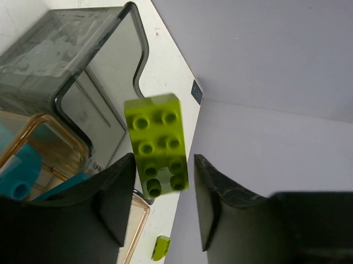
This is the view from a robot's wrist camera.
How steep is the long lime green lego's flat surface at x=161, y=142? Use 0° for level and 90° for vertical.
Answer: 62°
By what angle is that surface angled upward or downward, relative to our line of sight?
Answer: down by 27°
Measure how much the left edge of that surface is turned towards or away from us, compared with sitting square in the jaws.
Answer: towards by 6°
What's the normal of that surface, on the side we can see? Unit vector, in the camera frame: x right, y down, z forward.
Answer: (0.10, 0.41, -0.91)
